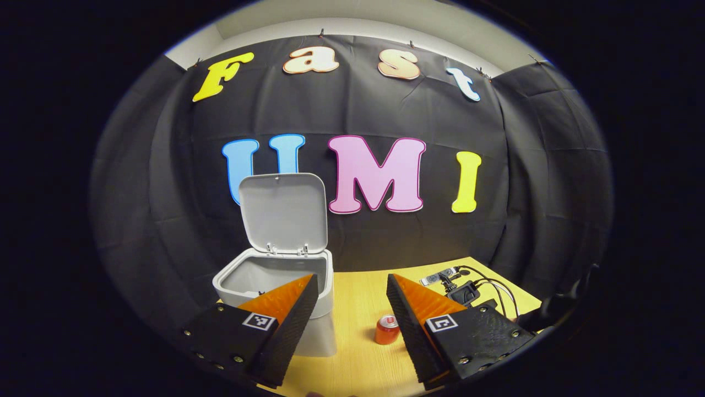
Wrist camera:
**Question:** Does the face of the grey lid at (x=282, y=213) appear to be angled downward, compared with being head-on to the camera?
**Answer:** Yes

